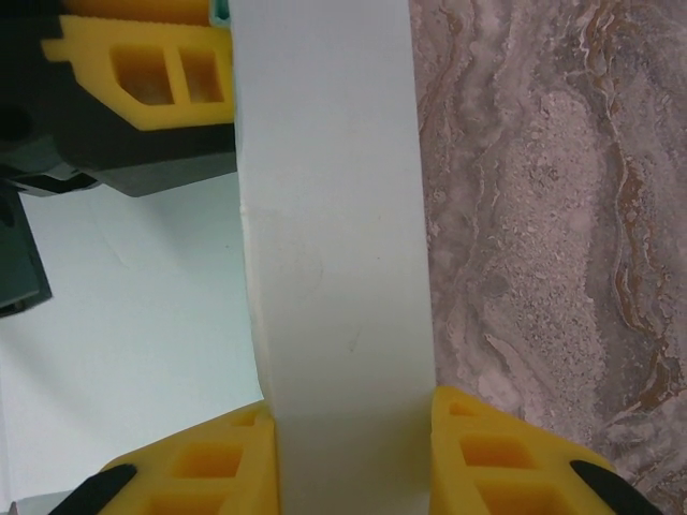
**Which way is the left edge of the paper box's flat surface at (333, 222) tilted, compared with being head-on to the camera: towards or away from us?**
towards

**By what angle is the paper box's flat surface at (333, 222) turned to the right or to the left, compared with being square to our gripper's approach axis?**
12° right

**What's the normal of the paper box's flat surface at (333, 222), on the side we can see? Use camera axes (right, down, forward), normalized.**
(0.19, 0.01, -0.98)

